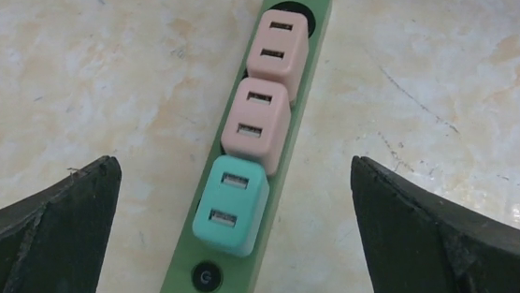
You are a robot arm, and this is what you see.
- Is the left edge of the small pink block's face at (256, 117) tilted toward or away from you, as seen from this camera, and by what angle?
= away by 7°
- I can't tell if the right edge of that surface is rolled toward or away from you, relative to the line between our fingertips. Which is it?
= toward
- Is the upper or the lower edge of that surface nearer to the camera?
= lower
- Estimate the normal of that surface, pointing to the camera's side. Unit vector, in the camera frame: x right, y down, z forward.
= [-0.10, -0.32, -0.94]
